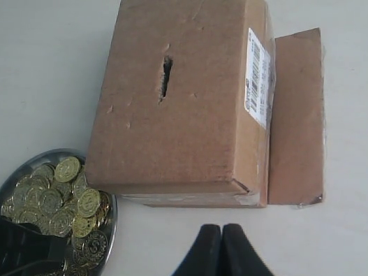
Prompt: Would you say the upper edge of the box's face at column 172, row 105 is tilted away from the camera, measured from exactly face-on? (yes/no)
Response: Yes.

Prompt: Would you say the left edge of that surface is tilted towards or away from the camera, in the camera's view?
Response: Away from the camera.

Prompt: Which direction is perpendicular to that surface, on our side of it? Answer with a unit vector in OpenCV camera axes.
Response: [-0.44, -0.38, -0.81]

